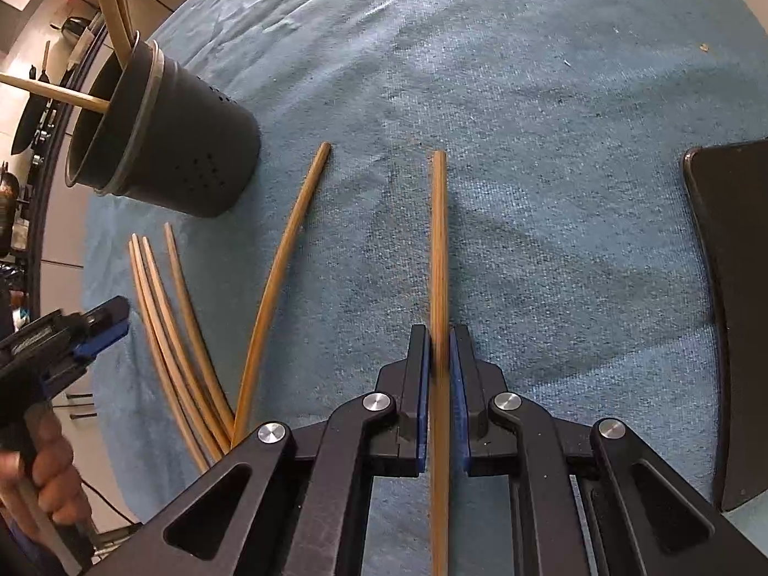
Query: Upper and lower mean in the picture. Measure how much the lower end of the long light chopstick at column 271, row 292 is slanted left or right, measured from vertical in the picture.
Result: left by 16°
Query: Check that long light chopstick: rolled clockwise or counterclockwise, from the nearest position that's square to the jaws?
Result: clockwise
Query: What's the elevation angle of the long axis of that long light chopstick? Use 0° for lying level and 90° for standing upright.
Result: 6°
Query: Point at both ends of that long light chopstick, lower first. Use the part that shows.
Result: column 237, row 446 and column 327, row 142
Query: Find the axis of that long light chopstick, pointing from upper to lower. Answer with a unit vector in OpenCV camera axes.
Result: x=-0.31, y=0.95, z=-0.01
